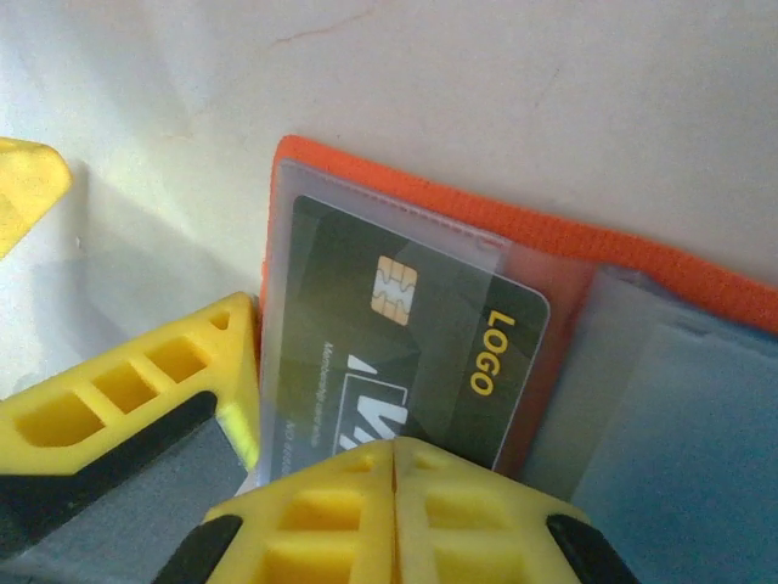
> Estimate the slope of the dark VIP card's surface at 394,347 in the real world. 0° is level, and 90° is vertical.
1 deg
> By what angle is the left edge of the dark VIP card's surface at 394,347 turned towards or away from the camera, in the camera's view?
away by 36 deg
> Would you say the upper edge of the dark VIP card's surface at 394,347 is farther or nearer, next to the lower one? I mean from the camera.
nearer
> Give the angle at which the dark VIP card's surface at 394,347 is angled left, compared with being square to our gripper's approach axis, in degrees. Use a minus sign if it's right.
35
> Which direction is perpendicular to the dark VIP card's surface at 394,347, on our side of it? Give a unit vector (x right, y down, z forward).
[-0.57, 0.24, -0.79]
